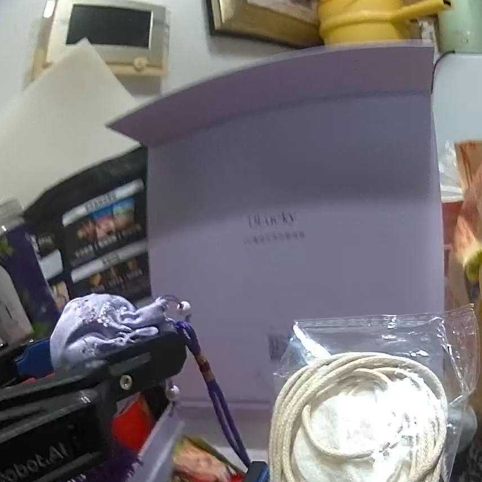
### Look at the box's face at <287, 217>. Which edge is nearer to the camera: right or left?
right

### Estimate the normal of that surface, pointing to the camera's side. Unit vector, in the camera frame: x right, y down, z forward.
x=-0.43, y=-0.07, z=-0.90

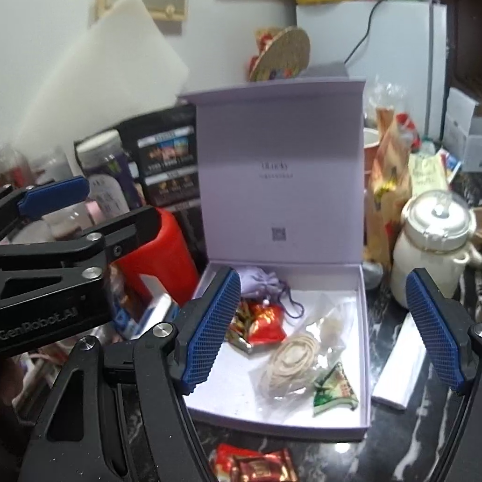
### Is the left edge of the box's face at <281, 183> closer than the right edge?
no

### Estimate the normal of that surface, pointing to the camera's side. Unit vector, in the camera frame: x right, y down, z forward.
x=-0.32, y=0.33, z=-0.89

